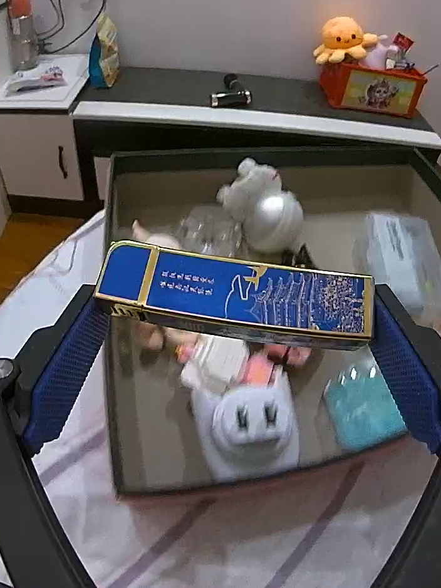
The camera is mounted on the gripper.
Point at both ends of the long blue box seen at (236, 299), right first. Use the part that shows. (375, 314) and (98, 274)
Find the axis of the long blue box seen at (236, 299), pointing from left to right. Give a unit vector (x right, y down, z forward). (0.99, 0.15, -0.02)
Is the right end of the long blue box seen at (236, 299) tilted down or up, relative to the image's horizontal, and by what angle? 8° down
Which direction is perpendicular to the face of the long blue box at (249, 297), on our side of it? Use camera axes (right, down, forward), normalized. (0.05, -0.39, -0.92)
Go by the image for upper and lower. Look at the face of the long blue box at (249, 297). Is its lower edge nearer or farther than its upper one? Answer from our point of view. nearer
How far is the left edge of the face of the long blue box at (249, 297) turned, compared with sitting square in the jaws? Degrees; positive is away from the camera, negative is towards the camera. -4
